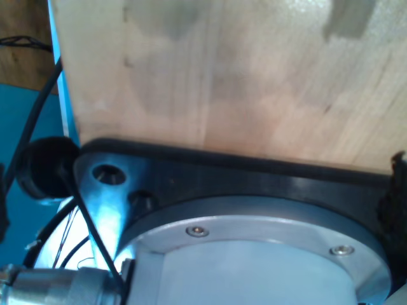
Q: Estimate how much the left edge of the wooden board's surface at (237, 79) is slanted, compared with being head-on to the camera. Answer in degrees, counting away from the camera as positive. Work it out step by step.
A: Normal (right, down, forward): x=-0.08, y=0.73, z=-0.68
Result: 1
